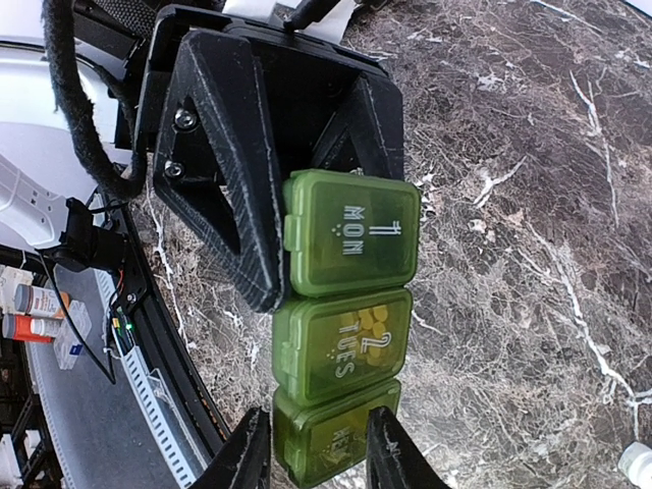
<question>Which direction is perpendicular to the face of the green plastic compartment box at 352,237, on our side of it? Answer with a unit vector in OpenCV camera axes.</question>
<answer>[0.59, 0.08, -0.80]</answer>
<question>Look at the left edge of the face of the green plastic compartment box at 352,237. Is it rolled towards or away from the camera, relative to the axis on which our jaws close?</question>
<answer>Towards</answer>
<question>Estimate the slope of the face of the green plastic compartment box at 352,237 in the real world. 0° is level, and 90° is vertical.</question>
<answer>64 deg</answer>
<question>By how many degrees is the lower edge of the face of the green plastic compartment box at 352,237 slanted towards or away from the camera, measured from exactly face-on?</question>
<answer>Away by 5 deg</answer>
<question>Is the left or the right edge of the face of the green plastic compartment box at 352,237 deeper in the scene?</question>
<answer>Right</answer>
